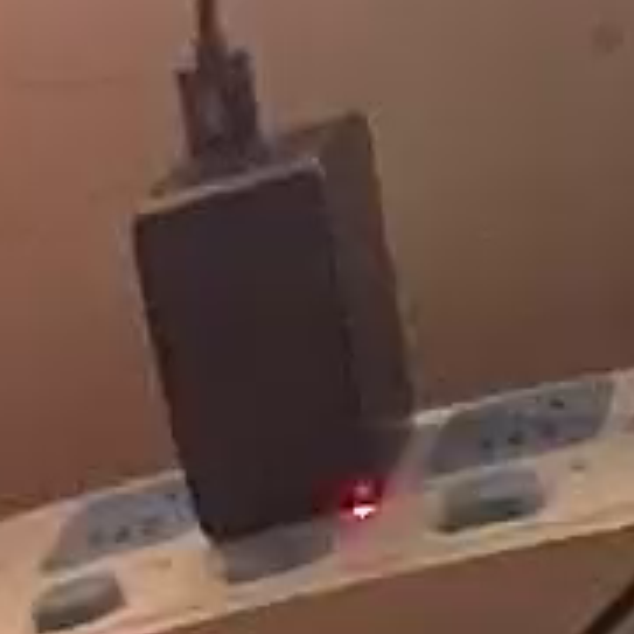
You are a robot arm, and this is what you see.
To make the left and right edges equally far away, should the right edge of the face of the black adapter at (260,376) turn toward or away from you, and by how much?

turn it away from me by 7 deg

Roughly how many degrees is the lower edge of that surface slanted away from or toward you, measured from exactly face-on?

away by 20 deg

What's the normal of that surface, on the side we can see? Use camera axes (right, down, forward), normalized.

(-0.10, 0.32, -0.94)

